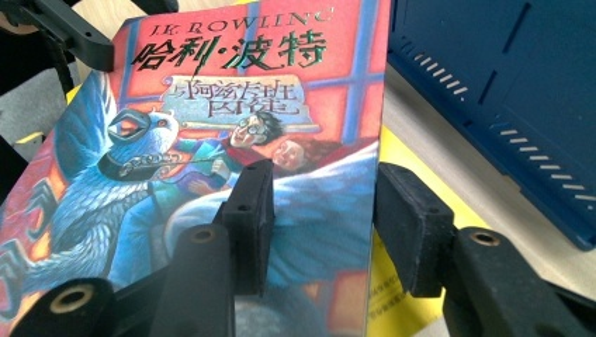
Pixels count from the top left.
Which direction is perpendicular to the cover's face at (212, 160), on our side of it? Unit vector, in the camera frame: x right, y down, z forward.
x=-0.21, y=-0.49, z=-0.84
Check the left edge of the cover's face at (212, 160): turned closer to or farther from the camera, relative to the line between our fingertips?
Farther.
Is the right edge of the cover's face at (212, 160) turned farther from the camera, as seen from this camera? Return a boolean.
False
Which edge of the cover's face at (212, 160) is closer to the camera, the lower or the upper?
Lower.
